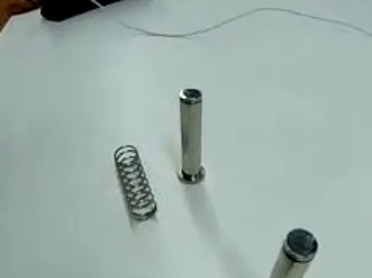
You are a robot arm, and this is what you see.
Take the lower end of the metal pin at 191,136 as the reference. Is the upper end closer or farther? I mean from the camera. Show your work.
Ends: upper 190,89; lower 192,183
Axis, lower to upper (right, down, forward): [-0.03, -0.78, -0.63]
Result: Closer.
